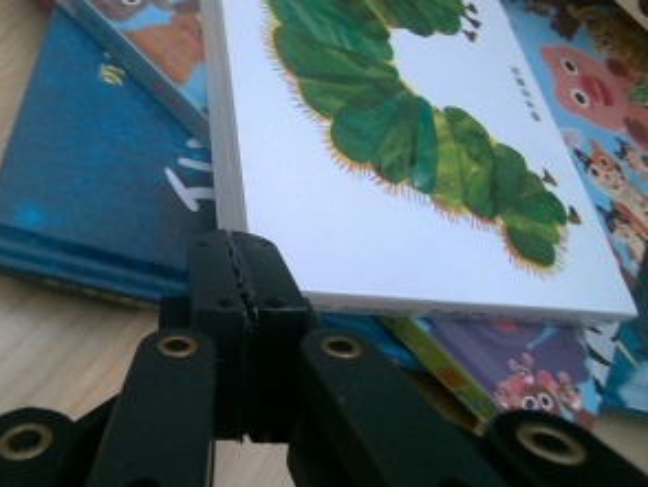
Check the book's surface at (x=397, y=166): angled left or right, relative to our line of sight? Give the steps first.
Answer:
Normal (right, down, forward): [0.52, -0.39, -0.76]
Result: right
